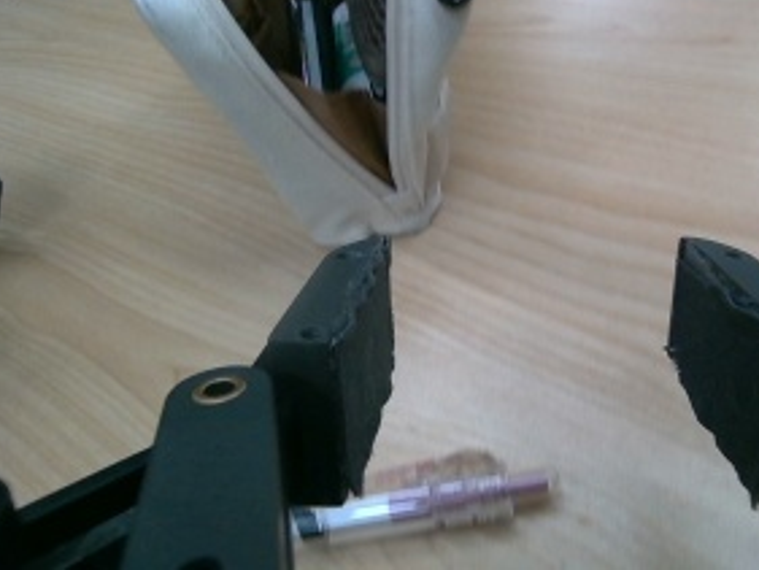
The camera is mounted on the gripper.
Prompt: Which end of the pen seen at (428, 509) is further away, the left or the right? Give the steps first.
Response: Ends: left (292, 534); right (556, 484)
Axis, right to left (right, down, forward): [-0.95, 0.20, 0.25]
Result: left

